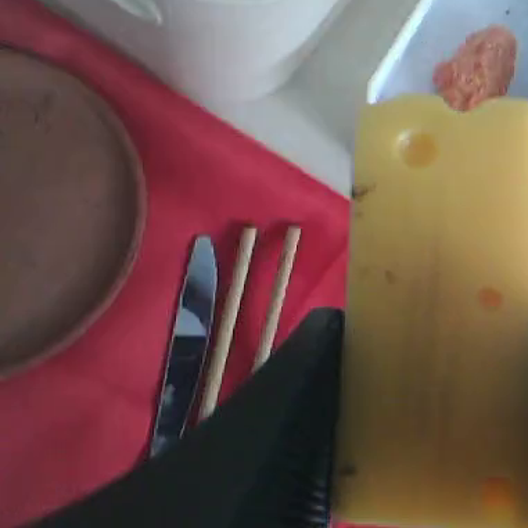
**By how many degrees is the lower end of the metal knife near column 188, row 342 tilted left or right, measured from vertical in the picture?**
Left by 12°.

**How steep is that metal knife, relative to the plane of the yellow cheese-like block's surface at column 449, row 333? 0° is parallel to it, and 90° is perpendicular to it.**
5°.

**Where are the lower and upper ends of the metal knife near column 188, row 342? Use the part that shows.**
column 164, row 457 and column 210, row 237

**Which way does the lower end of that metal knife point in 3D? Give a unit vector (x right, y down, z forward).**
(-0.16, 0.98, -0.07)

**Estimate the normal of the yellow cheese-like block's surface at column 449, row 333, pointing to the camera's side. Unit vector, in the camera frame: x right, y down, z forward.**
(-0.23, -0.20, -0.95)

